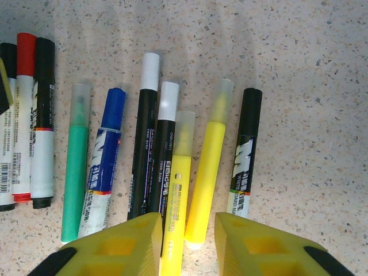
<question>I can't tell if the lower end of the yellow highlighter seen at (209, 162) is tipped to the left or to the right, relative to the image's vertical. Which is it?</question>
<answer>To the left.</answer>
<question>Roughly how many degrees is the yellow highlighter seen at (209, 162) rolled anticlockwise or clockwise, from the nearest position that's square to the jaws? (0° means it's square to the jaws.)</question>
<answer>Clockwise by 14°.</answer>
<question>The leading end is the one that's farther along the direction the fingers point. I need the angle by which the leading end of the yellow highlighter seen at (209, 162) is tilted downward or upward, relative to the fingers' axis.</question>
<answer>Upward by 60°.</answer>
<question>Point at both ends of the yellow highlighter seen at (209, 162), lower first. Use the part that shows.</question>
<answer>(192, 249) and (225, 79)</answer>
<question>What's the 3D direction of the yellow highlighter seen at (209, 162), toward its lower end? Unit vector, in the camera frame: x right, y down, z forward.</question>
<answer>[-0.20, 0.98, -0.08]</answer>
